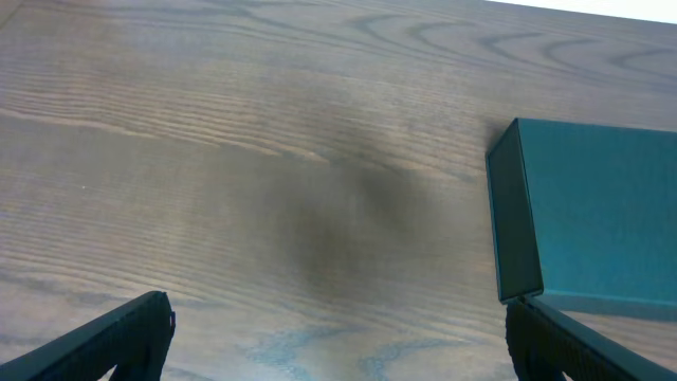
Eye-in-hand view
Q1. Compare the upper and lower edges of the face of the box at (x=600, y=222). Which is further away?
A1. upper

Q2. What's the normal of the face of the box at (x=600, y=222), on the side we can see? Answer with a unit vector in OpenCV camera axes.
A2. [0.01, -0.43, -0.90]

